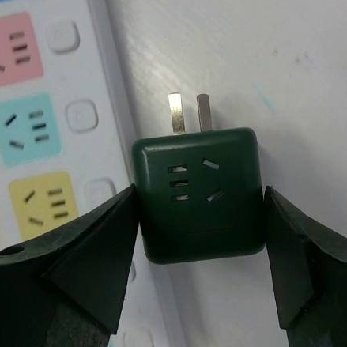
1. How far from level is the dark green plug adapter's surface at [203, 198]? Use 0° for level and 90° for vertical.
4 degrees
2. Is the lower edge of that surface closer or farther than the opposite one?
farther
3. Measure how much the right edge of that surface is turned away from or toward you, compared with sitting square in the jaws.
away from me by 2 degrees
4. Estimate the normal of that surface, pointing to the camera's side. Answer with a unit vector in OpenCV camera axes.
(-0.10, 0.08, -0.99)
